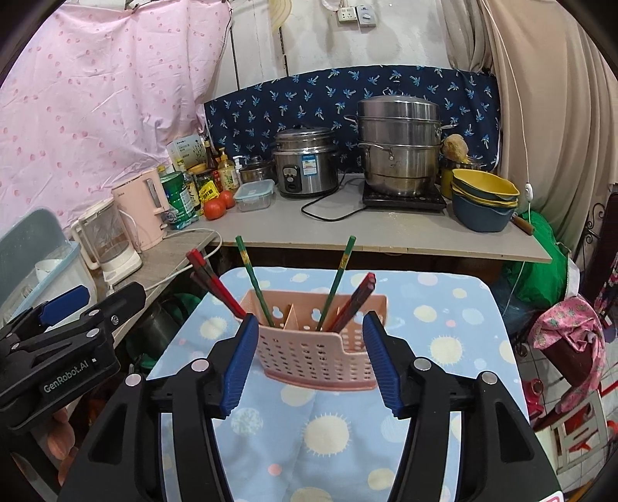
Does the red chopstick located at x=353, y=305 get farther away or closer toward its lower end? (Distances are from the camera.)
Farther away.
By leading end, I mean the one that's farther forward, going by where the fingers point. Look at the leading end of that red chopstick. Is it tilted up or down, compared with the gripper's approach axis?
Down.
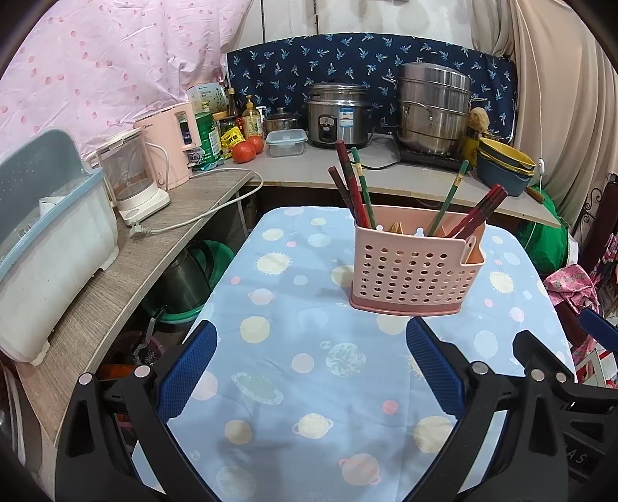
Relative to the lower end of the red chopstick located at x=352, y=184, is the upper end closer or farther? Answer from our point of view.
Closer.
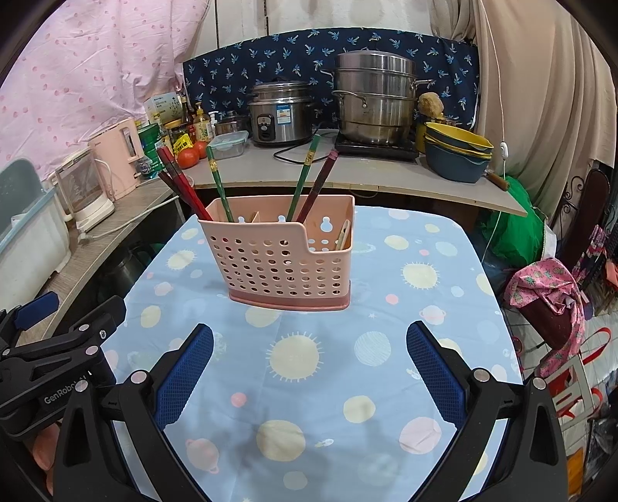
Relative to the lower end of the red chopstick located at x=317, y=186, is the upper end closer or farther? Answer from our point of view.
Closer.
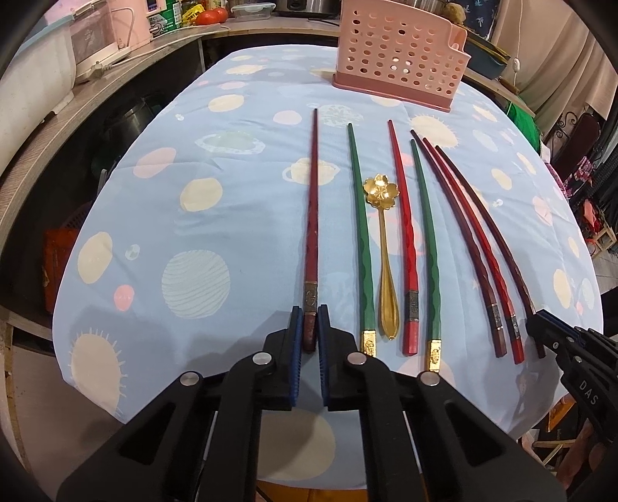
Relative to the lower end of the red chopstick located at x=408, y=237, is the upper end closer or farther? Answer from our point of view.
Farther.
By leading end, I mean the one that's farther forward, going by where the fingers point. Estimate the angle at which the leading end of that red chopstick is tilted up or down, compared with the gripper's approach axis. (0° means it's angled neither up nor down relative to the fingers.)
46° up.
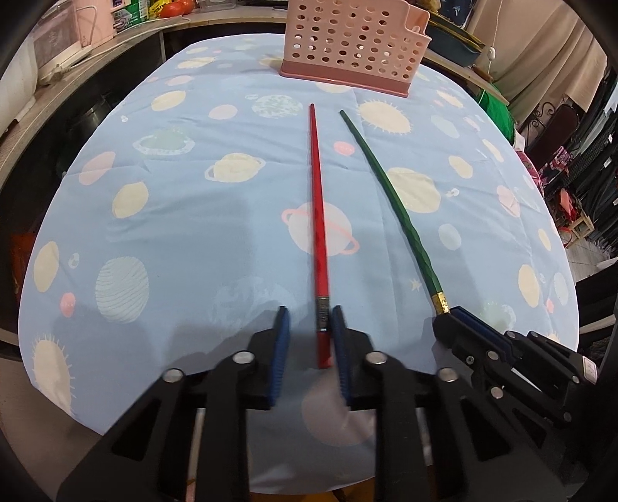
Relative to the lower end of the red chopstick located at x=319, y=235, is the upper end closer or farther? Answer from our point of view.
Farther.
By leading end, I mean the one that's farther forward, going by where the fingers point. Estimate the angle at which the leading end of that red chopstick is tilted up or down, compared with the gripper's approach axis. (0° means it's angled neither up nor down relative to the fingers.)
49° up.
